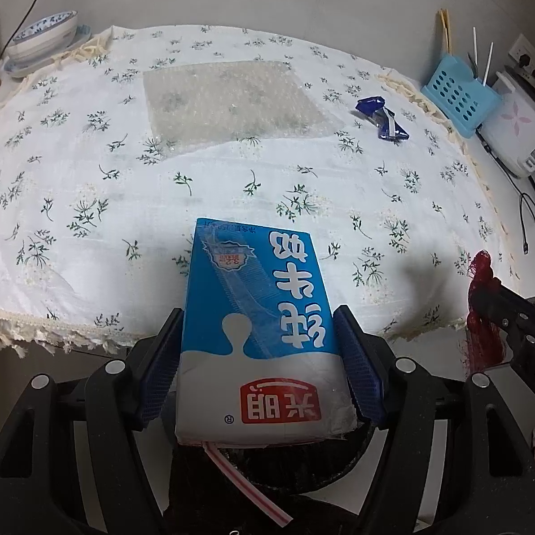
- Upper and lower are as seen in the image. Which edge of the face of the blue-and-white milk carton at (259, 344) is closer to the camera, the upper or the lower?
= Lower.
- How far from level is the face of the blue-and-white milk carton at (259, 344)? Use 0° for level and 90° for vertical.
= 17°.
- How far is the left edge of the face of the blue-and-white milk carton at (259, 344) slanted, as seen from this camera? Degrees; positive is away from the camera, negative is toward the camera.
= -12
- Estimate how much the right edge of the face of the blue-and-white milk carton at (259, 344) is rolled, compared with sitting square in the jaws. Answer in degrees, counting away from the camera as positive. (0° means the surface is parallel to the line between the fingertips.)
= 11
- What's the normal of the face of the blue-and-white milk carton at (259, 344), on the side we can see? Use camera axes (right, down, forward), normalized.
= x=0.22, y=-0.60, z=-0.77
